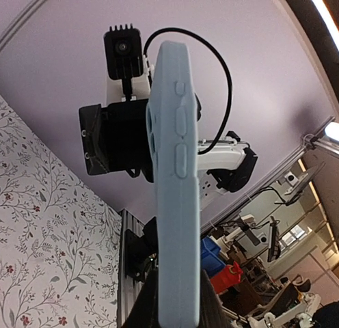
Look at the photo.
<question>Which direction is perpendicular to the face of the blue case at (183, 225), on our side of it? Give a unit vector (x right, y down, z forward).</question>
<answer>[0.06, -0.25, -0.97]</answer>
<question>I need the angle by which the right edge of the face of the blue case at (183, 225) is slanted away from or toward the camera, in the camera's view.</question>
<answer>away from the camera by 7°</answer>
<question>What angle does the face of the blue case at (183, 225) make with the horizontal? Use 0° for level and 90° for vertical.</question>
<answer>71°</answer>
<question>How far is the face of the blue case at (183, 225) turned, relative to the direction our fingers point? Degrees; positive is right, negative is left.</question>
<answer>7</answer>
